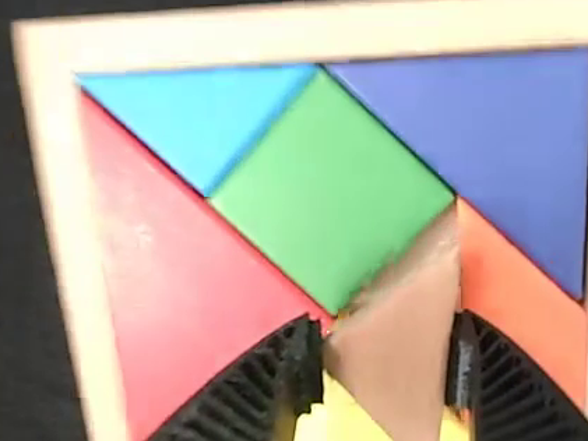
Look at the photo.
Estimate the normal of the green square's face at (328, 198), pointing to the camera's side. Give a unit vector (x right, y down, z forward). (-0.26, 0.20, -0.95)
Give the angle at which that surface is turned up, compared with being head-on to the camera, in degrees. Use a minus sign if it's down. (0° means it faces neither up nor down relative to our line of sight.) -10
